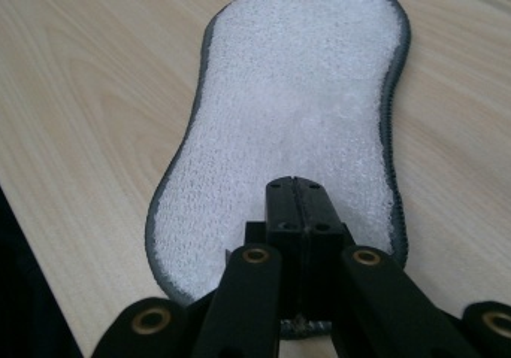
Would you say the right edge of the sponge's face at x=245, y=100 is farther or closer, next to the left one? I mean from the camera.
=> Closer.
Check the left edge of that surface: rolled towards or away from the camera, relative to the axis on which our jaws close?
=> Away.
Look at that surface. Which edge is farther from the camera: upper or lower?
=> Upper.
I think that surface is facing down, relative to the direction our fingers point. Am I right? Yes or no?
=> No.
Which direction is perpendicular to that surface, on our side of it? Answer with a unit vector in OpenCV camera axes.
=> (-0.18, -0.38, -0.91)
